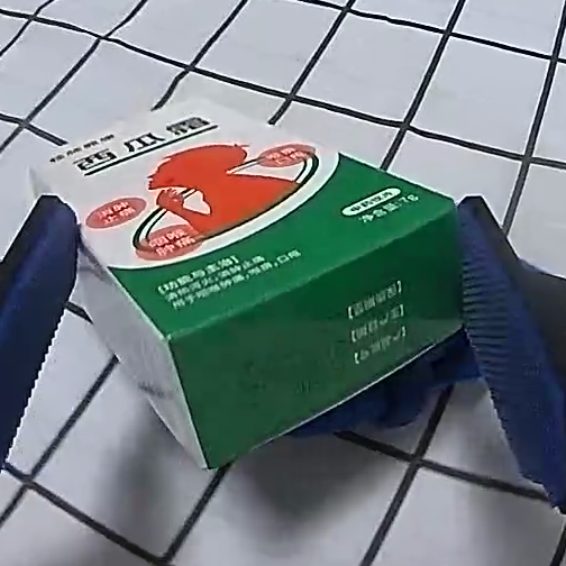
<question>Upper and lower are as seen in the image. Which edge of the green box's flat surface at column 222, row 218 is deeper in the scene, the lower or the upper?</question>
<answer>The upper edge.</answer>
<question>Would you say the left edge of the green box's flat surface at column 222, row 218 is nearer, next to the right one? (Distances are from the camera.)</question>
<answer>No.</answer>
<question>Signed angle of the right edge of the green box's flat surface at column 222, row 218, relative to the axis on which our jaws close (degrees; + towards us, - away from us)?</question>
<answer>9</answer>
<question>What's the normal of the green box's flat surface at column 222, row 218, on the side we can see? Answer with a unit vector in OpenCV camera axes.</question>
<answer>(-0.14, -0.79, -0.60)</answer>
